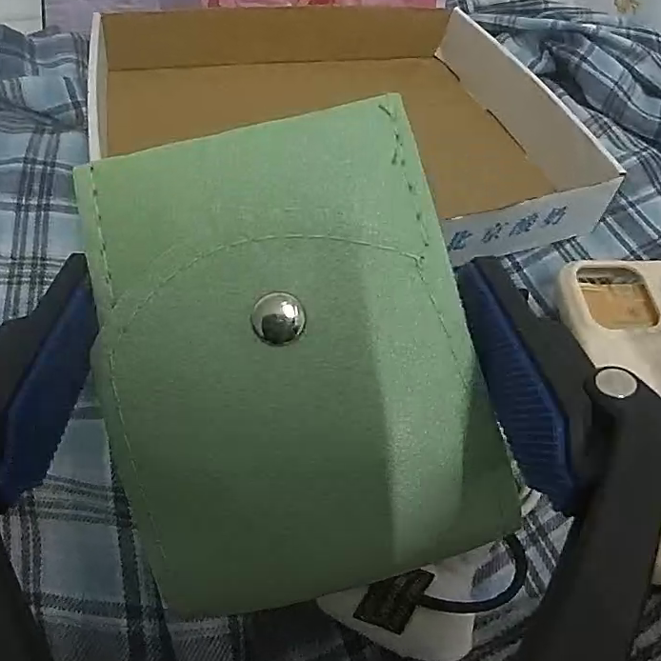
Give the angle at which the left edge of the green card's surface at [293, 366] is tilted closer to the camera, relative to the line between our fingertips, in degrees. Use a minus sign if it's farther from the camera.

-2

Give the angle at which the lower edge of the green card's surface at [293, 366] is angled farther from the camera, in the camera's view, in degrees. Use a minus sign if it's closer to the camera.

7

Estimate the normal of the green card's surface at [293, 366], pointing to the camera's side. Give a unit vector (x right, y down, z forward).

x=0.06, y=0.06, z=-1.00

